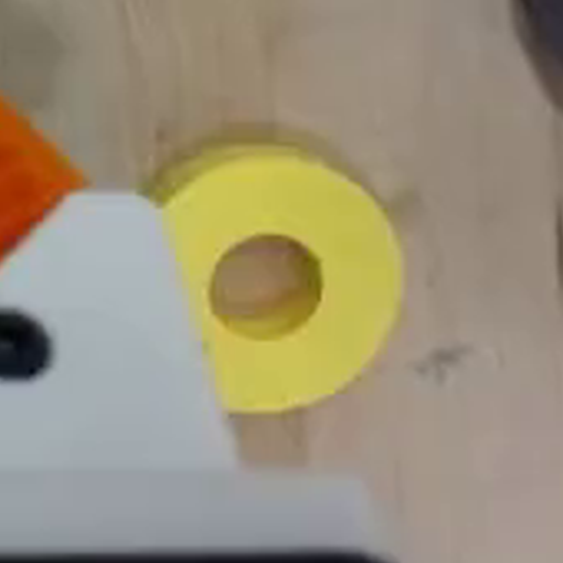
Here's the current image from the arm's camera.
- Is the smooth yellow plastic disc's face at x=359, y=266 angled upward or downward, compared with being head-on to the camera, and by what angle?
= 22° down
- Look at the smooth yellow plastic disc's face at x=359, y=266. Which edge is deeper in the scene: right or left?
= right
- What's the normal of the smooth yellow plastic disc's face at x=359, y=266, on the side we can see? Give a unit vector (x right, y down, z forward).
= (0.35, 0.36, -0.87)
